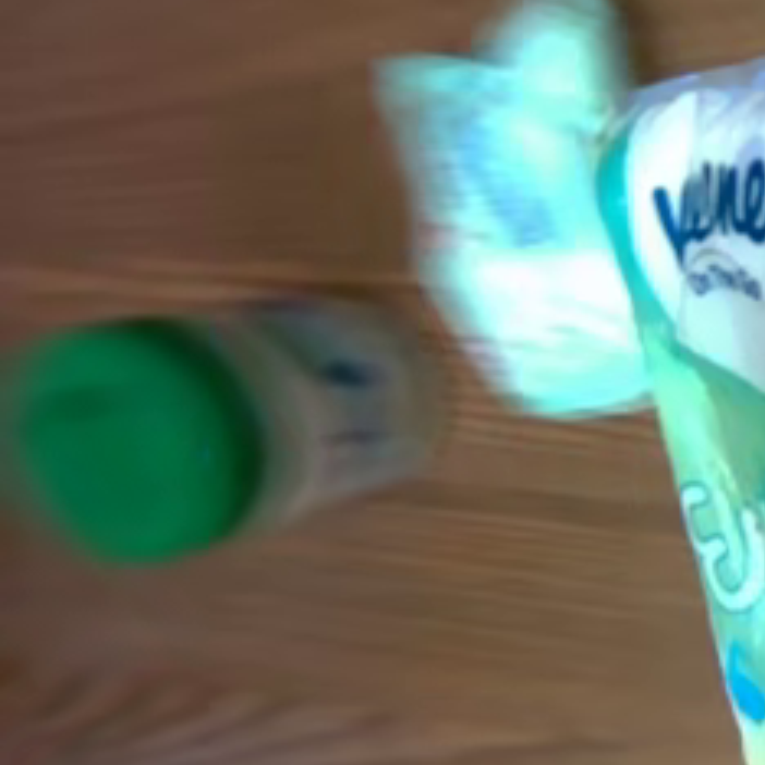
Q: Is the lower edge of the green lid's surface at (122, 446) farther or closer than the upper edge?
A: farther
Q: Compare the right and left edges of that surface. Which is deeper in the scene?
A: left
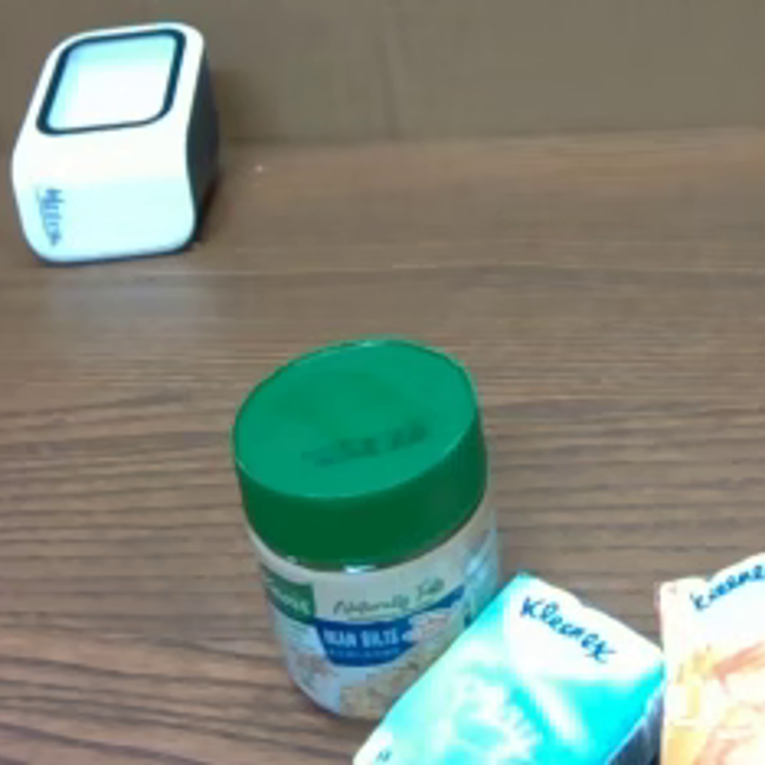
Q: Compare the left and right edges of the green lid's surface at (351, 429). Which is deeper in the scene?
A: left
